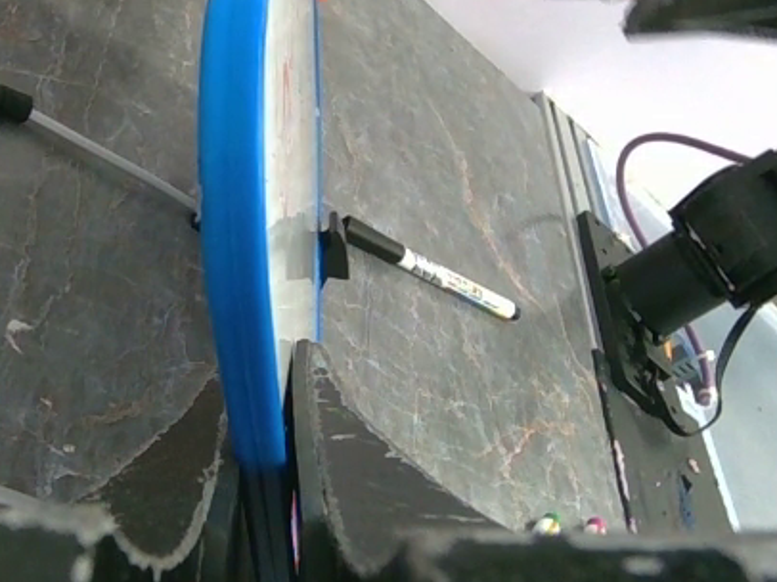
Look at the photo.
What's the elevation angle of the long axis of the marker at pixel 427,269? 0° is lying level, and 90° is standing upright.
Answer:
1°
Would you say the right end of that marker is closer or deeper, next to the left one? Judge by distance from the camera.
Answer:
deeper
